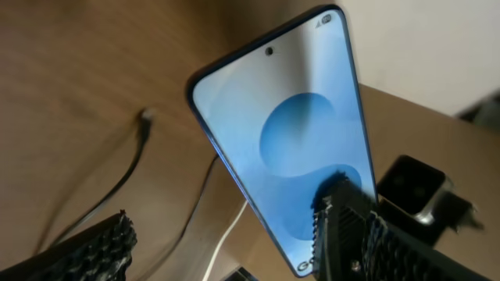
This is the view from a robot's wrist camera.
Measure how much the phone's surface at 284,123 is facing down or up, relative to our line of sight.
23 deg down
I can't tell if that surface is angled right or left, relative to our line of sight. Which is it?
Right
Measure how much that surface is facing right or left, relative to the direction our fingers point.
20 deg right
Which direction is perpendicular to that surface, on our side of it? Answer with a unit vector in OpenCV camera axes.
(0.32, 0.41, -0.85)
